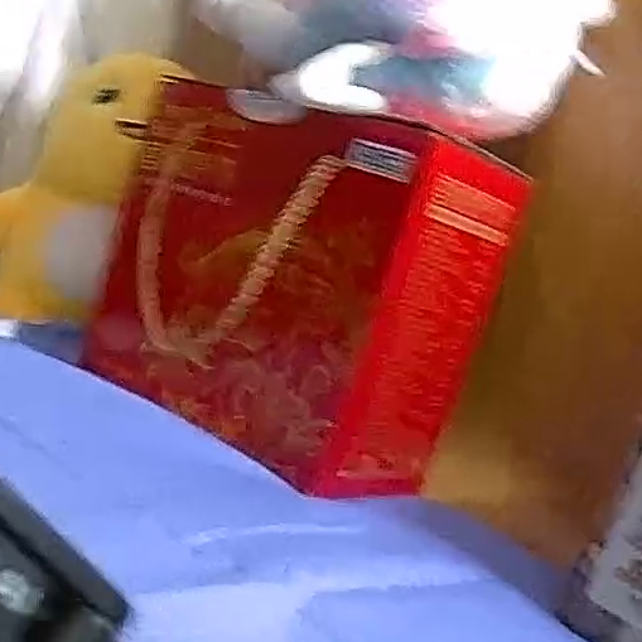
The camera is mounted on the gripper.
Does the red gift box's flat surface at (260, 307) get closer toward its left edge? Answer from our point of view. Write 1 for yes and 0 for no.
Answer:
0
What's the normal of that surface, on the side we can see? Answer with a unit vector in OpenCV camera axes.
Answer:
(-0.60, -0.10, -0.80)
